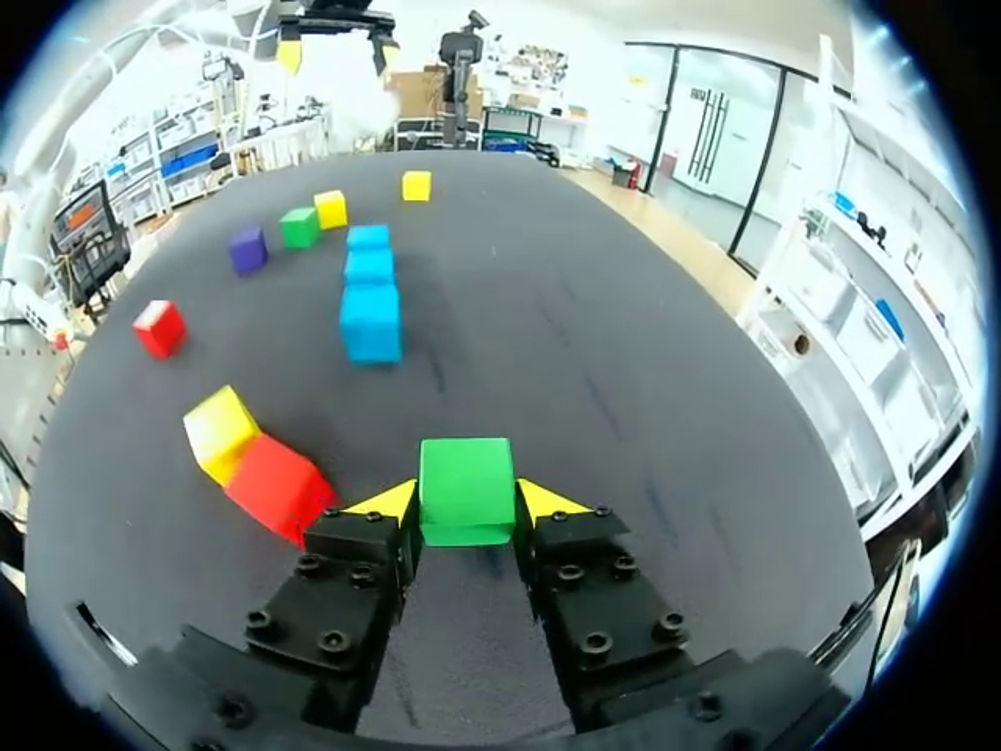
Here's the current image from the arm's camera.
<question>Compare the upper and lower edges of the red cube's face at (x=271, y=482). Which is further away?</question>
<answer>the upper edge</answer>
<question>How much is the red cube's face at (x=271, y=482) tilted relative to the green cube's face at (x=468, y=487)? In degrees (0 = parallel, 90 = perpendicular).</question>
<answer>5°</answer>
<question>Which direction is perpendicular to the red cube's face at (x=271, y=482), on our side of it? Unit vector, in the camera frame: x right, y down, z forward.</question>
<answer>(0.16, -0.64, -0.75)</answer>
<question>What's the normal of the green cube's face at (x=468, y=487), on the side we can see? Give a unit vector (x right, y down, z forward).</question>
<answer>(0.08, -0.68, -0.73)</answer>
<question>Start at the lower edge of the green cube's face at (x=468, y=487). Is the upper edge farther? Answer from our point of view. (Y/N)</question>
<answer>Y</answer>
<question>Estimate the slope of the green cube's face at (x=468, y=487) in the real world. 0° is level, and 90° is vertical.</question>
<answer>4°</answer>
